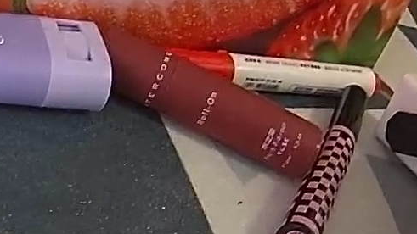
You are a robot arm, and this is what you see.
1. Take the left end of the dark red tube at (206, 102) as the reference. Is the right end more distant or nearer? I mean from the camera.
more distant
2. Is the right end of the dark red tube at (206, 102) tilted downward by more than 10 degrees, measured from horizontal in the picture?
yes
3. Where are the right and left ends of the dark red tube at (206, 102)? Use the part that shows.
(314, 161) and (95, 46)
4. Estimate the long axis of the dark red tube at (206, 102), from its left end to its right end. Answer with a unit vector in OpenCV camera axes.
x=0.88, y=0.44, z=0.16
